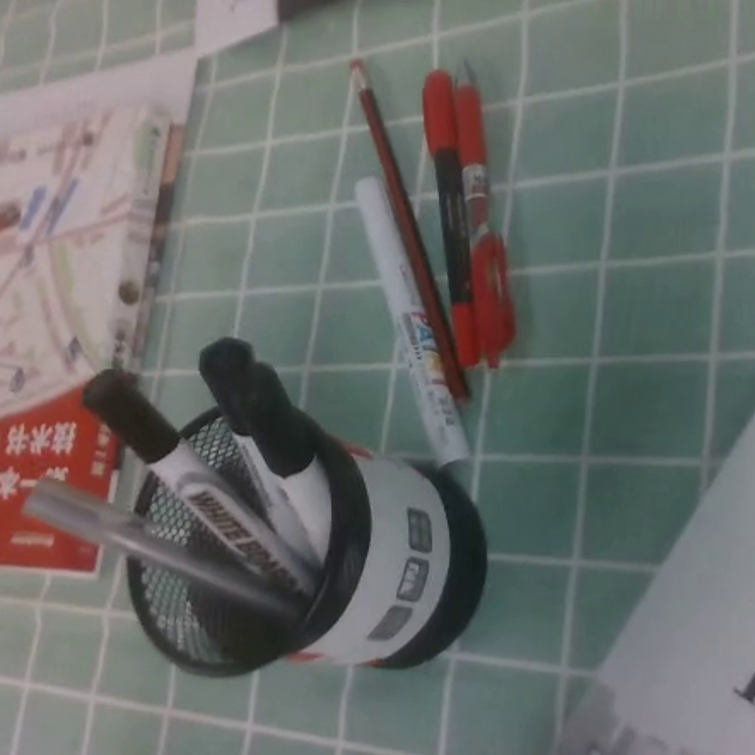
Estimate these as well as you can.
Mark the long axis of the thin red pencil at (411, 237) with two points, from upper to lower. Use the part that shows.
(354, 59) and (463, 400)

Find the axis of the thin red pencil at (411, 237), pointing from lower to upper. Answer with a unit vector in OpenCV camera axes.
[-0.23, -0.84, 0.49]

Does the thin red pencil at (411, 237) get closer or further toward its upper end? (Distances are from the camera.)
Further.

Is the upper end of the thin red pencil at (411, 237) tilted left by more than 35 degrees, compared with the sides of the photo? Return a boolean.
False

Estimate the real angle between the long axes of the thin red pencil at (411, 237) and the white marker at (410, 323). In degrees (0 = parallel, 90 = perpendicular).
1 degree.

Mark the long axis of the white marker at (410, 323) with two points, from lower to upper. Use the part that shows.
(454, 462) and (364, 178)

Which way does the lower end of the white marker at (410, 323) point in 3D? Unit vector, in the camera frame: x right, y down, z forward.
[0.24, 0.83, -0.50]

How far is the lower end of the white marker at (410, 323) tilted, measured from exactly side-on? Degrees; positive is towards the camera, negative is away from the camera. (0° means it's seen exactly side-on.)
33

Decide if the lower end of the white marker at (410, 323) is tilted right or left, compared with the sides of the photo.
Right.

